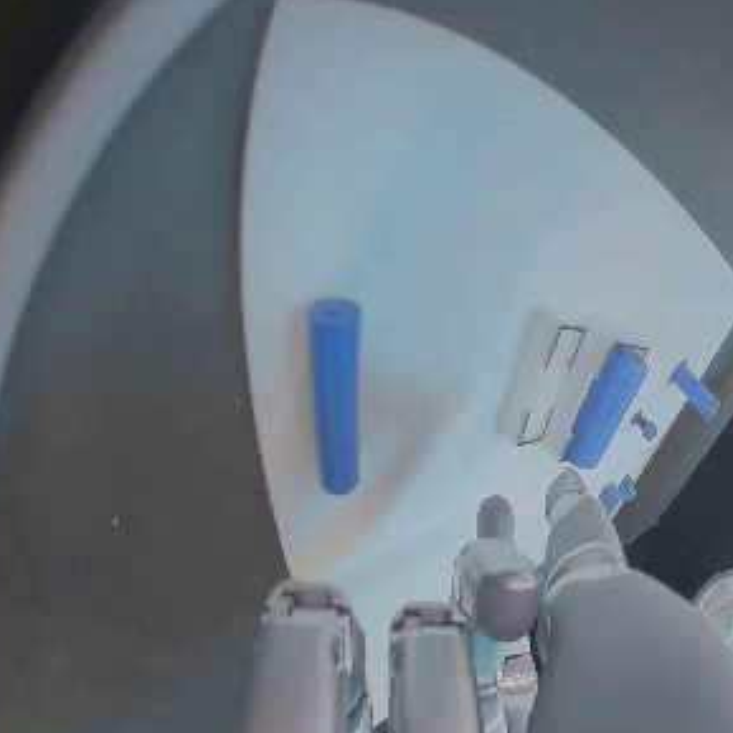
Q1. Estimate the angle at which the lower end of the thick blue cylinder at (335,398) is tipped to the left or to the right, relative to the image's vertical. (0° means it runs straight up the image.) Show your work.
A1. Ends: lower (341,494); upper (336,299)
Result: right by 2°

